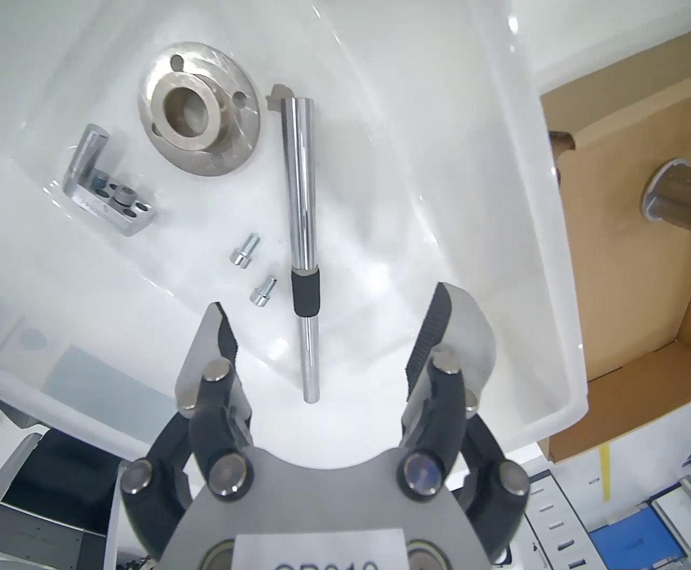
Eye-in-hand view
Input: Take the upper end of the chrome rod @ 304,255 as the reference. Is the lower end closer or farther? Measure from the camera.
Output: Farther.
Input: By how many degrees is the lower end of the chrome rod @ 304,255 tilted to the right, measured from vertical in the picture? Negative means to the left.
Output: 2
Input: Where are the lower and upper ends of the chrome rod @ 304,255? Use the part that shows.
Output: 311,403 and 298,97
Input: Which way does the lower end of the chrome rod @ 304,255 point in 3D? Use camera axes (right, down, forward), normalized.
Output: x=-0.04, y=0.84, z=0.55
